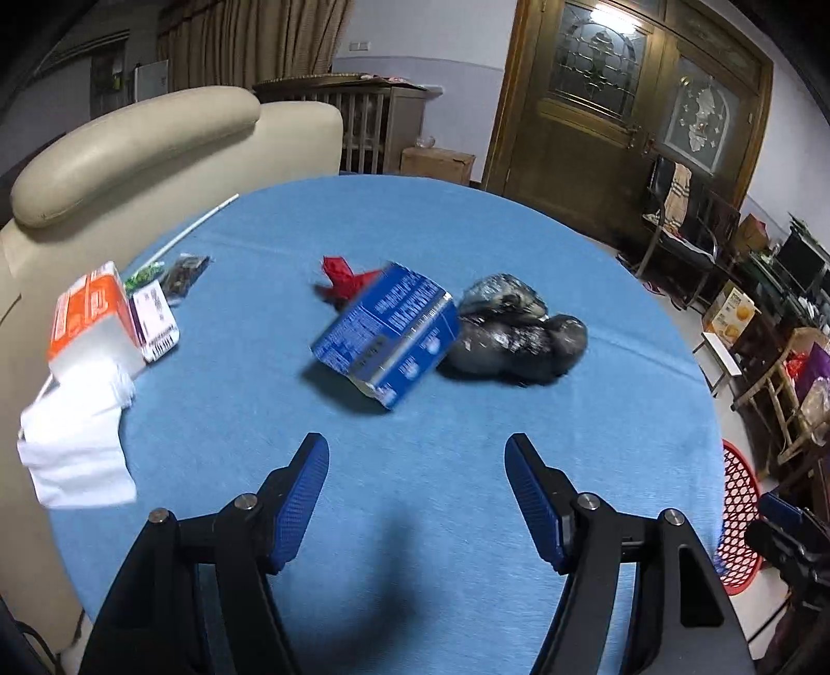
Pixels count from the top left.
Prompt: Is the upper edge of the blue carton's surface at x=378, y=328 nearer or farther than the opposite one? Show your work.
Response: Normal (right, down, forward): [-0.13, -0.42, -0.90]
Result: farther

